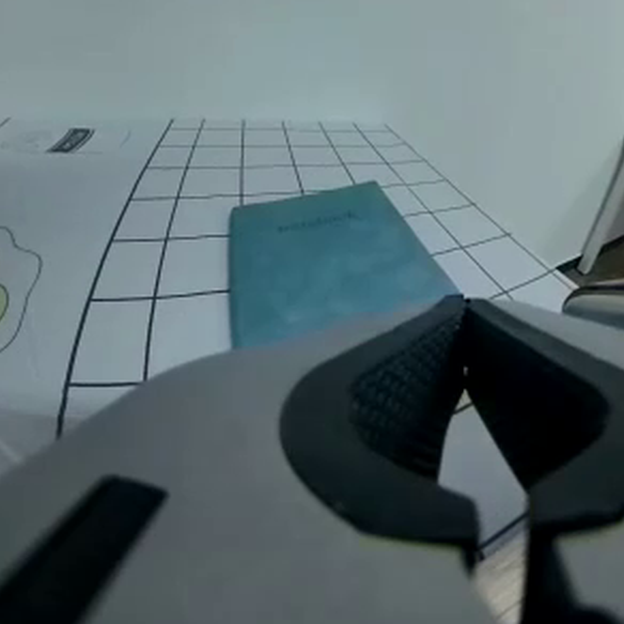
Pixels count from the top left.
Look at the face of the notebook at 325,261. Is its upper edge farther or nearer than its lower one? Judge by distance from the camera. farther
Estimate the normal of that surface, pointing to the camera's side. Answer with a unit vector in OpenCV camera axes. [-0.18, -0.61, -0.77]
